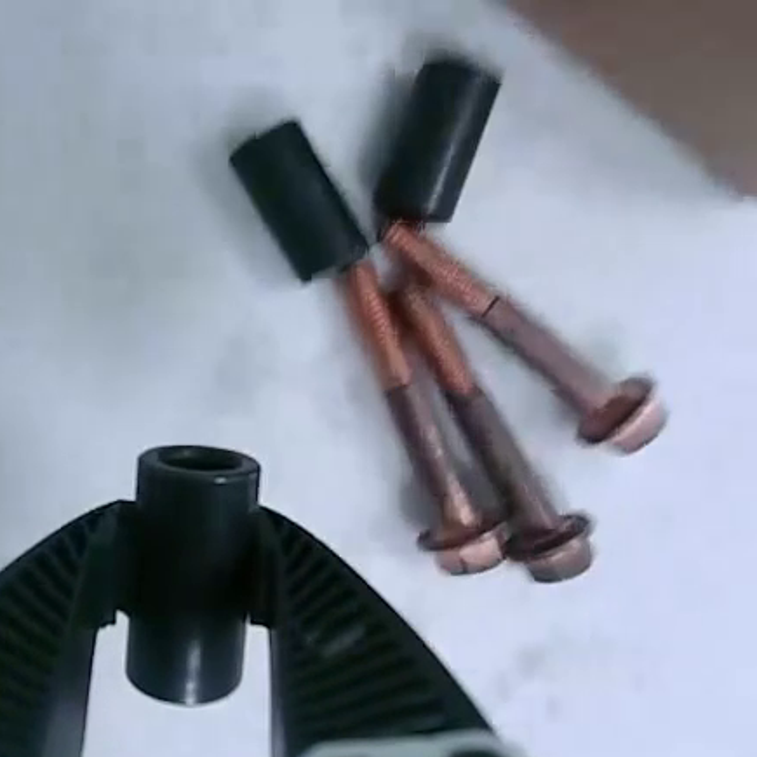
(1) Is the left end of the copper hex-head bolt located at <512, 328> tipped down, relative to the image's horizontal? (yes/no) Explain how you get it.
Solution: Ends: left <387, 224>; right <650, 441>
Result: no
